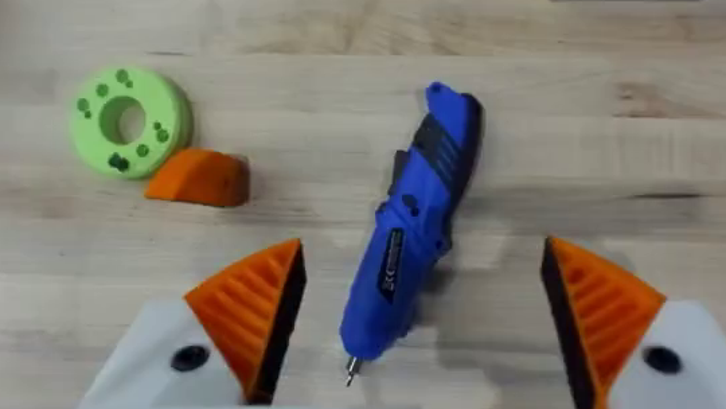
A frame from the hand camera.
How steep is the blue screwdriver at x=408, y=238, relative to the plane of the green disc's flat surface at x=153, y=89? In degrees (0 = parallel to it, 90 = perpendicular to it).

3°.

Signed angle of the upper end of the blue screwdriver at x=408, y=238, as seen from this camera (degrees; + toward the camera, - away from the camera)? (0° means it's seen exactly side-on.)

-1

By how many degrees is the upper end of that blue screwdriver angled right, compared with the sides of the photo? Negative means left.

23

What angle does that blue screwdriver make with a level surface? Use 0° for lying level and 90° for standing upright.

3°.

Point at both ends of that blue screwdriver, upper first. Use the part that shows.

x=468, y=94 and x=346, y=384

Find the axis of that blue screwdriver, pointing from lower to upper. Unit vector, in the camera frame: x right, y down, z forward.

(0.39, -0.92, 0.04)

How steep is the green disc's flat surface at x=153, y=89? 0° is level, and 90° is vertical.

0°.

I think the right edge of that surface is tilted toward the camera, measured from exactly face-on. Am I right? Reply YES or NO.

YES

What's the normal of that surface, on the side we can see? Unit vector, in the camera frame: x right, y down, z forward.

(-0.18, -0.06, -0.98)

